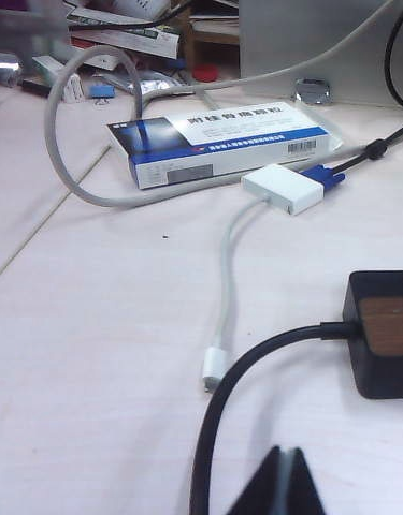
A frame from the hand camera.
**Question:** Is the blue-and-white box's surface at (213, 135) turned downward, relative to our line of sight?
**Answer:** Nope

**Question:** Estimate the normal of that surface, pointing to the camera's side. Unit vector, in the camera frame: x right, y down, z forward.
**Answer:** [-0.08, -0.79, -0.61]

